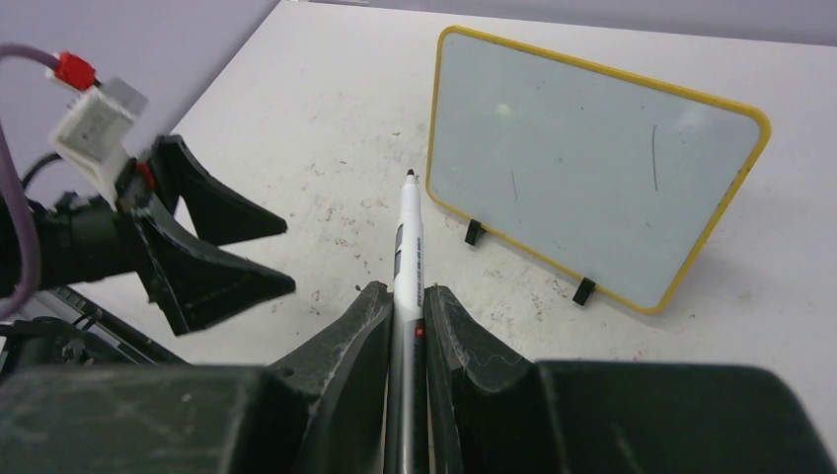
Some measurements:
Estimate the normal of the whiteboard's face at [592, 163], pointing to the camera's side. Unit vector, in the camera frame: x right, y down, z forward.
x=-0.65, y=0.44, z=-0.62
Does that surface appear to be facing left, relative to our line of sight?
Yes
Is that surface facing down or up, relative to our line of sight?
Down
